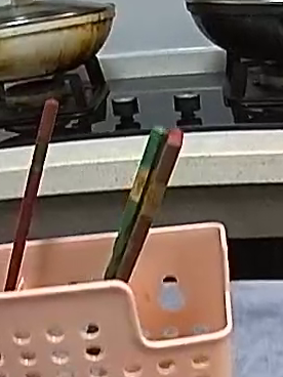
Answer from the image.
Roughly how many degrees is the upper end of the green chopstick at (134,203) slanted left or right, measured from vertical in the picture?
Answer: Right by 18°
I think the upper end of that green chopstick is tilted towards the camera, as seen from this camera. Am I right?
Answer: Yes
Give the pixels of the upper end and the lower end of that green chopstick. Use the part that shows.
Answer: (159,127) and (109,279)
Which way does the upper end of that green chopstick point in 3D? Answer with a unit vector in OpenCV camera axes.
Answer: x=0.29, y=-0.88, z=-0.36
